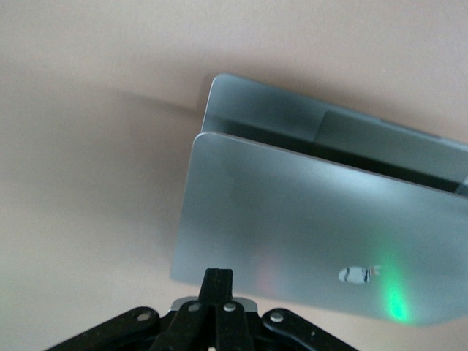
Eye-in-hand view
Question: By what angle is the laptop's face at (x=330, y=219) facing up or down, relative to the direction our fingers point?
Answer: 31° down

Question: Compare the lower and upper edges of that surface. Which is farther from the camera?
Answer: Lower

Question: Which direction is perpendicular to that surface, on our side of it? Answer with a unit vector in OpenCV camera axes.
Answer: x=-0.05, y=0.58, z=-0.81

